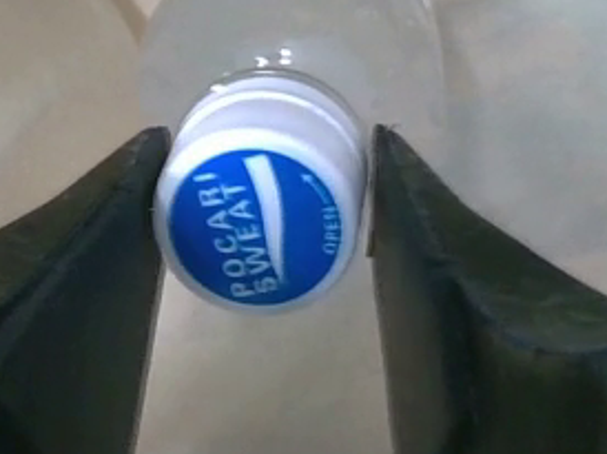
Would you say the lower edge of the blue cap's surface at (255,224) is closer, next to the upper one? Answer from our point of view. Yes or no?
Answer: no
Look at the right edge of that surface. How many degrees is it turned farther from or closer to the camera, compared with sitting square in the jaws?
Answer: closer to the camera by 2 deg
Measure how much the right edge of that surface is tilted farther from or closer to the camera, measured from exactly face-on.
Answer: closer to the camera by 6 deg
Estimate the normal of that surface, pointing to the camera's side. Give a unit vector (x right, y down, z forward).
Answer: [-0.04, 0.45, -0.89]
